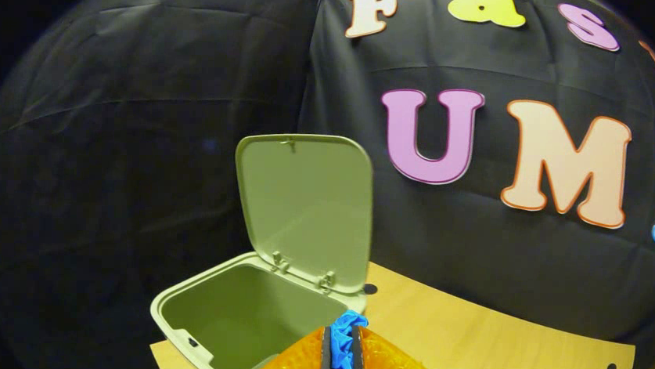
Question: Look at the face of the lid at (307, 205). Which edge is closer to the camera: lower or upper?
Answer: The upper edge

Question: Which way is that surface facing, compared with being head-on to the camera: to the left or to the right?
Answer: To the left

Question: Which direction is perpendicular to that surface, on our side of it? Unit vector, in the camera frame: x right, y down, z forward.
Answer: x=-0.58, y=0.25, z=-0.78

